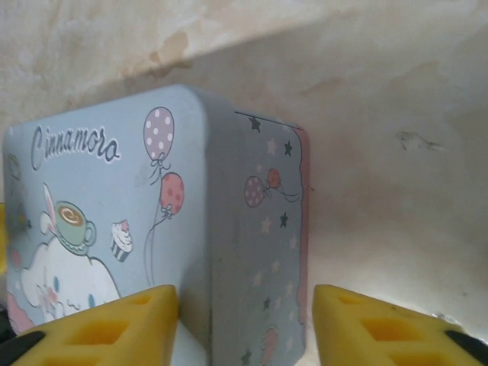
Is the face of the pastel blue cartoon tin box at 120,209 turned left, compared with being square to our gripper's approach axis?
Yes
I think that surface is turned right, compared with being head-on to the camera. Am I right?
No
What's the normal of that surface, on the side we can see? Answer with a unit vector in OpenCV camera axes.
x=-0.58, y=0.04, z=-0.81
